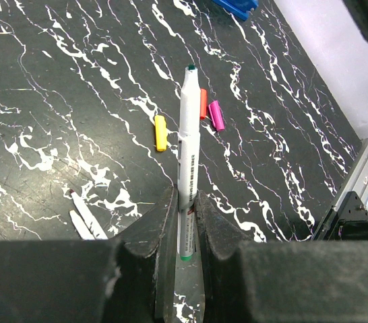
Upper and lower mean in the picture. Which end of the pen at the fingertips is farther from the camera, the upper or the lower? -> The lower end.
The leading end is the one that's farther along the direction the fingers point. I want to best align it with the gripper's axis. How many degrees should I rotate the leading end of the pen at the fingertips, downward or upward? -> Turn it 73 deg downward.
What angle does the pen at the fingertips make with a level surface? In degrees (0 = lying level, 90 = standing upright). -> 41 deg.
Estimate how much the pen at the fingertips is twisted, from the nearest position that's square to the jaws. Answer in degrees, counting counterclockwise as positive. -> -2
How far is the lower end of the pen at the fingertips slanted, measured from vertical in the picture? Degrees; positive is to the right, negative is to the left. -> -2
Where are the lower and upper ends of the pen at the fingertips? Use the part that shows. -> (185, 260) and (190, 64)
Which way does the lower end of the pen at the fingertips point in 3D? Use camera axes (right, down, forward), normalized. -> (-0.02, 0.84, 0.54)
